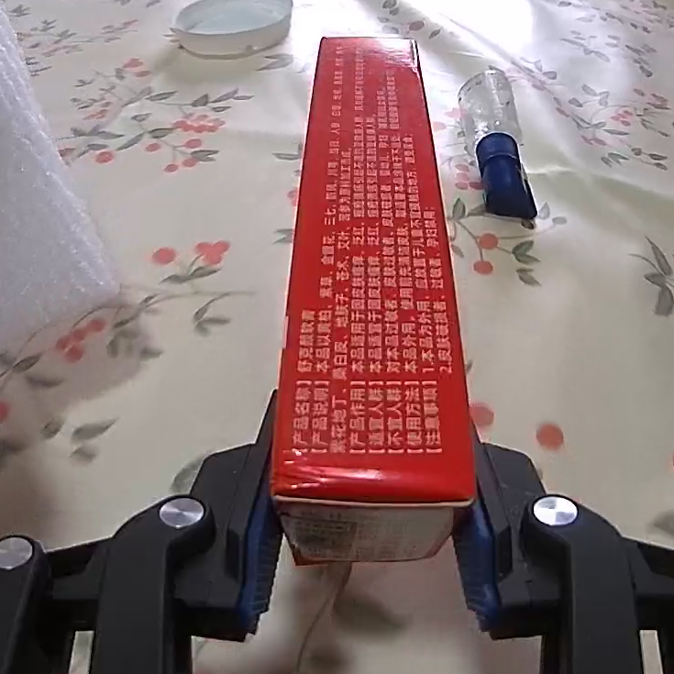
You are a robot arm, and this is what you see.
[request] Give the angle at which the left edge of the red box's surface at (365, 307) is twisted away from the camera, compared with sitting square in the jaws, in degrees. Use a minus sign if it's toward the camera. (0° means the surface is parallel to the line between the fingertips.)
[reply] 1
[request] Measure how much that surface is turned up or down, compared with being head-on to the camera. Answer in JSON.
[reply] {"direction": "up", "degrees": 37}
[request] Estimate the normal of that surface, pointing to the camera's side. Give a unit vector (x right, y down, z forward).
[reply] x=-0.04, y=-0.56, z=-0.83
